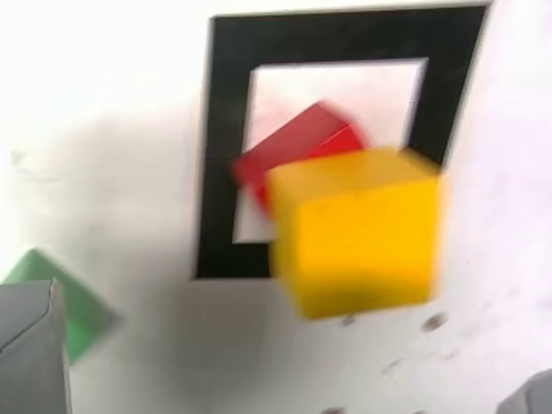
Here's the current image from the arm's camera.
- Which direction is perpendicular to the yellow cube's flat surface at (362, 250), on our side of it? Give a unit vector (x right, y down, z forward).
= [0.24, 0.30, -0.92]
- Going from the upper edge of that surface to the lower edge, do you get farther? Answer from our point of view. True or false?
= true
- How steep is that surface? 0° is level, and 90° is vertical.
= 1°
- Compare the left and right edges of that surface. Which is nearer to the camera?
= the left edge
